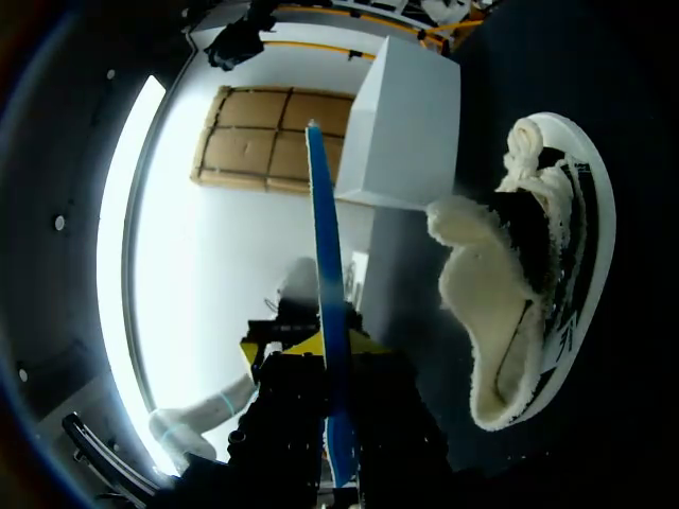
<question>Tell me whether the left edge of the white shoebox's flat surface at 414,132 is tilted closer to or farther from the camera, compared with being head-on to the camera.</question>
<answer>closer</answer>
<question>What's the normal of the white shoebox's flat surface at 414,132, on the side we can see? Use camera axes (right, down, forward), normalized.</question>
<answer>[0.13, 0.23, -0.96]</answer>
